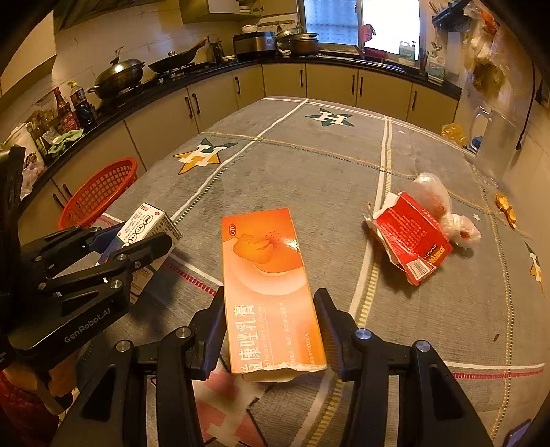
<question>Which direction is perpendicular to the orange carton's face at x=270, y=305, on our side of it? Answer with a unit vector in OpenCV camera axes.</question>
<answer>x=0.05, y=-0.65, z=-0.76</answer>
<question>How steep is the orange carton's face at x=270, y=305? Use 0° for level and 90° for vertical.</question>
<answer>6°</answer>
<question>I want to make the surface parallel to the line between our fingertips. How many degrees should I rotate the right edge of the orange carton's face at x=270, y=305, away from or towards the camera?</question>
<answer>turn it towards the camera by 2°</answer>
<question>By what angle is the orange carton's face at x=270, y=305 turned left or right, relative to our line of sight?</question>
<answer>right by 2°</answer>
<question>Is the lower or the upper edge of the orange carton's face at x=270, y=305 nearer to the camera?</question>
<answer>the lower edge</answer>
